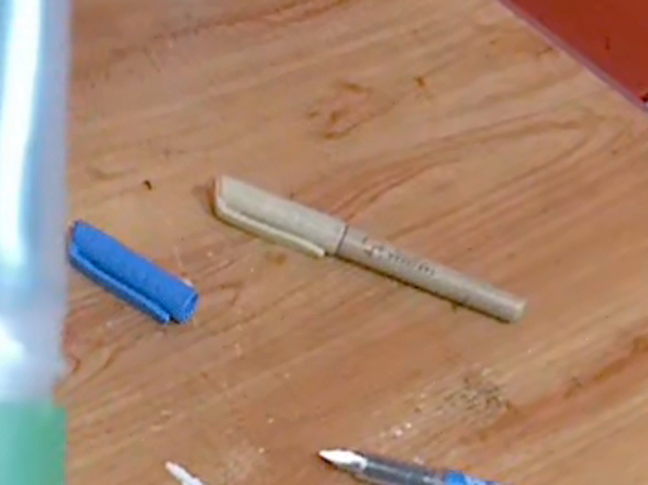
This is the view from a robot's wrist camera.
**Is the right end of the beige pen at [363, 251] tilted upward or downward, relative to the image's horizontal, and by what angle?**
21° down

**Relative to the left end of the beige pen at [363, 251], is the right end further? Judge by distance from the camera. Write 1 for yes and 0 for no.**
1

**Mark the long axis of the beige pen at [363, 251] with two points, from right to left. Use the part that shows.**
[522, 312] and [211, 192]

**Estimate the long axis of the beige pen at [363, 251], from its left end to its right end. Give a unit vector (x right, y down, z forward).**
[0.93, 0.36, 0.11]

